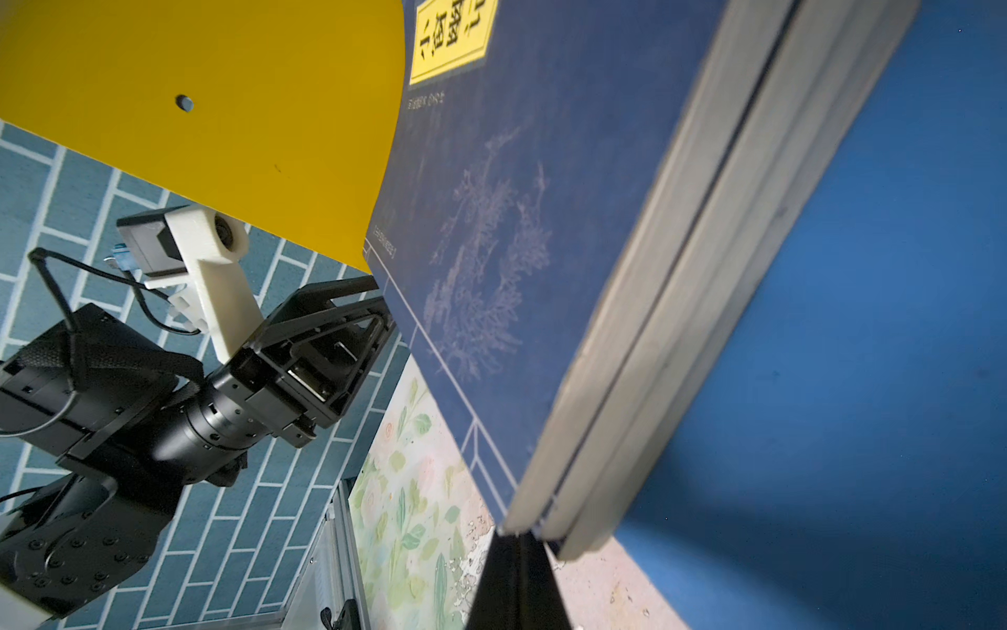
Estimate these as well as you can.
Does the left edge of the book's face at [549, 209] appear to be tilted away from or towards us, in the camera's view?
away

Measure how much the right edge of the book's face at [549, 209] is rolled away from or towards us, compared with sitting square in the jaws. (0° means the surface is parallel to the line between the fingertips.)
54 degrees towards

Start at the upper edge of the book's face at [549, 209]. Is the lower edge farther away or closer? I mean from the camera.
closer

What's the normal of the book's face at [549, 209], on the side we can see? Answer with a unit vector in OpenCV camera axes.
(-0.81, -0.18, -0.56)

